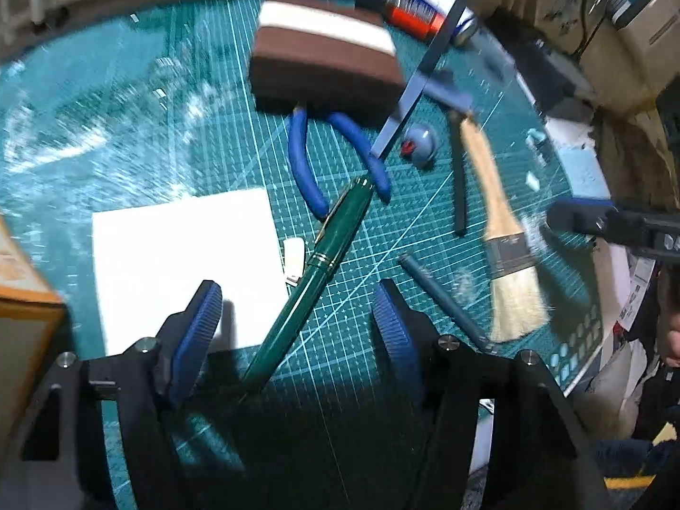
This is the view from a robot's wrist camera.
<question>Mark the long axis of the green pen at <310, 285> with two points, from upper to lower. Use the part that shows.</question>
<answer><366, 175> and <249, 392></answer>
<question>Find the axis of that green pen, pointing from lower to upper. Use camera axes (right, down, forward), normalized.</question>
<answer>x=0.43, y=-0.86, z=0.28</answer>
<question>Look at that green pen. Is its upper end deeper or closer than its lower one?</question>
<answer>Deeper</answer>
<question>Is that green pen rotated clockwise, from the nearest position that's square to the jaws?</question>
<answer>Yep</answer>
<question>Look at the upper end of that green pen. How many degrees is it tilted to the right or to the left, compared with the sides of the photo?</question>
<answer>Right by 28 degrees</answer>
